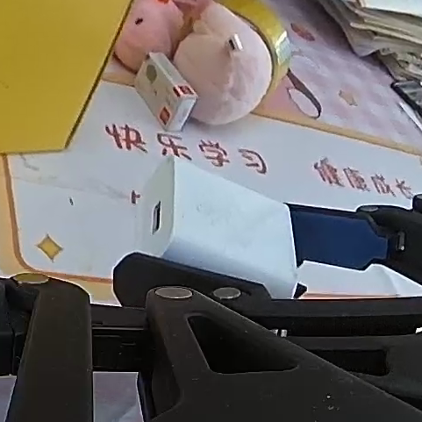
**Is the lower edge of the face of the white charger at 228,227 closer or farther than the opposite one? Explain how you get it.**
Normal (right, down, forward): x=0.54, y=-0.60, z=-0.59
Result: Closer

